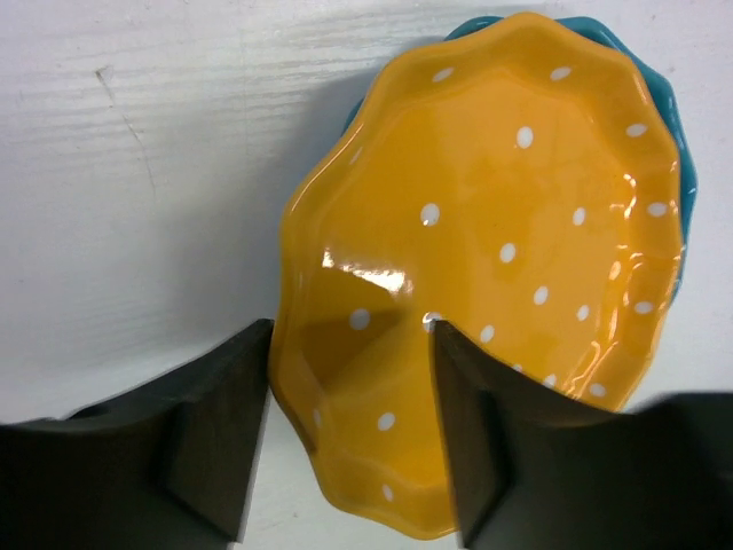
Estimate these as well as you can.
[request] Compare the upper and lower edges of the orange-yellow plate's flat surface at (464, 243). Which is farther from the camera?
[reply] lower
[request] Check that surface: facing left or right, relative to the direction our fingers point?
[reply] right
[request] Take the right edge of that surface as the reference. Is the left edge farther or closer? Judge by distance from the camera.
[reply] closer
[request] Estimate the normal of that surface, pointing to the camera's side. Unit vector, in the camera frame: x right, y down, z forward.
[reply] x=0.41, y=0.25, z=-0.88
